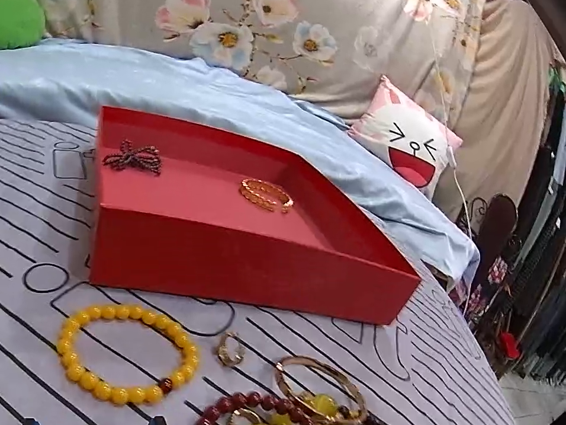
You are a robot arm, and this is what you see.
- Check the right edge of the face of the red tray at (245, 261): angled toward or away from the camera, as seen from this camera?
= away from the camera
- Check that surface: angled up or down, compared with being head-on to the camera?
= down
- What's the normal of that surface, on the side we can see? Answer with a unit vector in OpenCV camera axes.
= [0.38, 0.51, -0.77]
